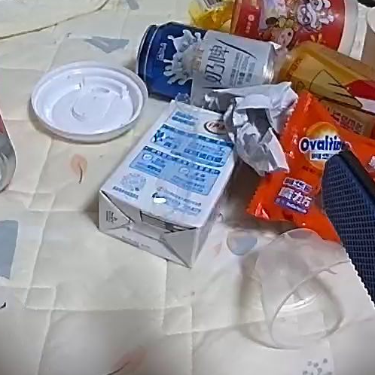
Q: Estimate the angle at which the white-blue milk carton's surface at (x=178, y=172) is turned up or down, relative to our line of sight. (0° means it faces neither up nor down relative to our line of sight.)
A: Up by 47°
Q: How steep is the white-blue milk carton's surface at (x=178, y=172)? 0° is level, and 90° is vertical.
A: 2°
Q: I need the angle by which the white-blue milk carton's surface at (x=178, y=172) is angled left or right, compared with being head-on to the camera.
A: Right by 8°
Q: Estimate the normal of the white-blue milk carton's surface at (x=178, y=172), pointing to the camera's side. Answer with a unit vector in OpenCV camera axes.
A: (0.10, -0.70, -0.70)
